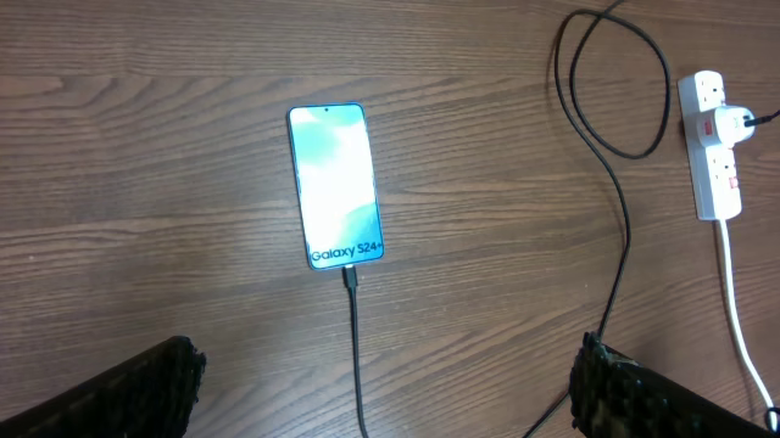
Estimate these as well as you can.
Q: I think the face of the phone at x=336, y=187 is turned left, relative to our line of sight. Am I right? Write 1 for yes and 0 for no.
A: 0
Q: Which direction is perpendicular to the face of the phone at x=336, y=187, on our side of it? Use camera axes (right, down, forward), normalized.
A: x=0.31, y=-0.04, z=-0.95
